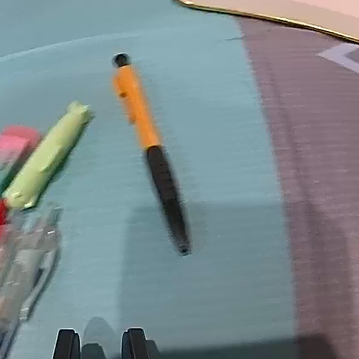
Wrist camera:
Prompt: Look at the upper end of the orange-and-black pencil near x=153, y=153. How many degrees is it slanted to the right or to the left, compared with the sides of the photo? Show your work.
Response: Ends: upper x=116, y=54; lower x=187, y=254
Result: left by 20°

